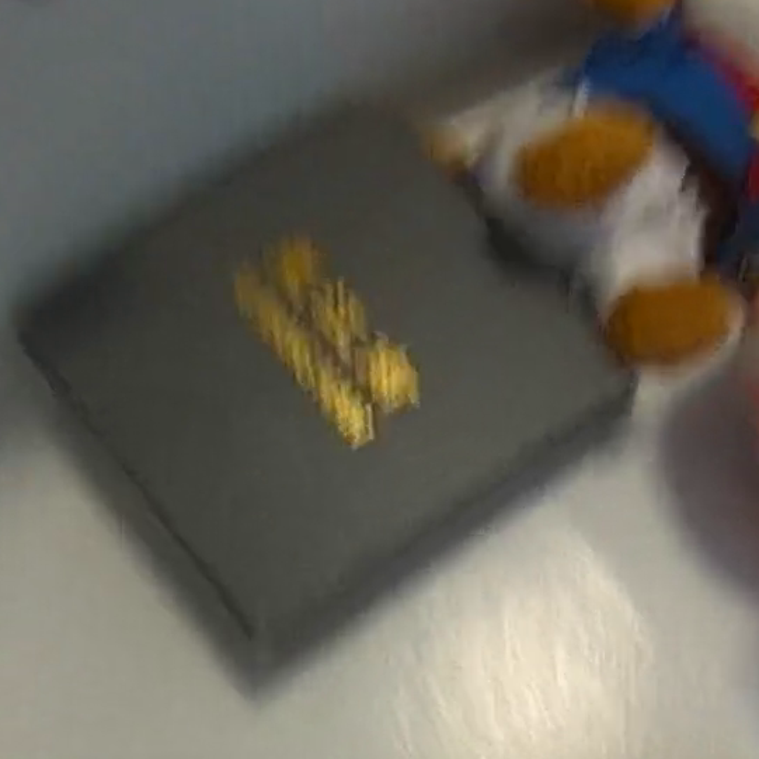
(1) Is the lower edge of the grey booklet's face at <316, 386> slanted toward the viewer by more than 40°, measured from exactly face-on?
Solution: no
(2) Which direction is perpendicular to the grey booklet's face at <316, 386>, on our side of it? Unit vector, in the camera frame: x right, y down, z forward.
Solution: [-0.05, -0.38, -0.92]
